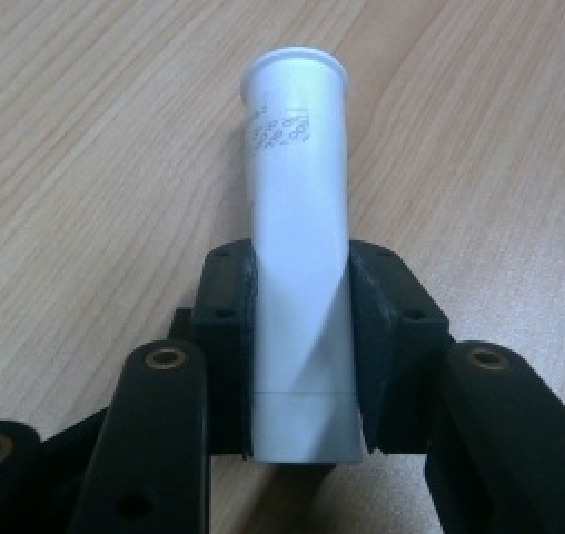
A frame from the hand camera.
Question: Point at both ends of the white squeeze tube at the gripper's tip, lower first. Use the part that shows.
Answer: (308, 462) and (292, 48)

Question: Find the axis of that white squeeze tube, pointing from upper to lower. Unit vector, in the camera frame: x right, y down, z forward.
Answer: [0.03, 0.99, -0.15]

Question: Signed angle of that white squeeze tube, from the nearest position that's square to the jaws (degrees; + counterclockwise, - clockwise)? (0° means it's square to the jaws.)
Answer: 2

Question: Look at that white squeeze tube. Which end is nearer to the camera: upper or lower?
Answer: The lower end.

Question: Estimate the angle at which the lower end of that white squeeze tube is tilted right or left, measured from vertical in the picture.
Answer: 2 degrees right.

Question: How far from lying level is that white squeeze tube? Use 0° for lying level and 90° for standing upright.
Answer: 14 degrees.

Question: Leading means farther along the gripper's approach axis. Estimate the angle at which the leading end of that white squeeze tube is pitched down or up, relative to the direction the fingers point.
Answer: 63 degrees up.

